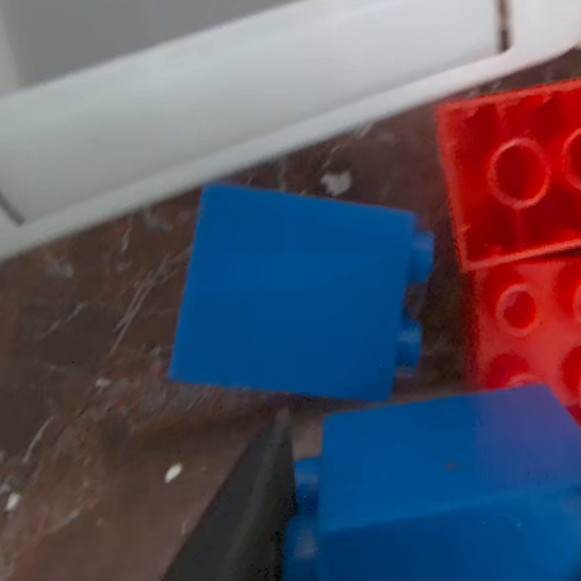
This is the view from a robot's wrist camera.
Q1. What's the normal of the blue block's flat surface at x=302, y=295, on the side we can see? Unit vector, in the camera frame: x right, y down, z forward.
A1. [-0.06, 0.14, -0.99]

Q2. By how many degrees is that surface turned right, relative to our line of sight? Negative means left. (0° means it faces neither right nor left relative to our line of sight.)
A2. -2

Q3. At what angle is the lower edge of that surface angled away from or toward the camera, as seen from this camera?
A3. away from the camera by 8°

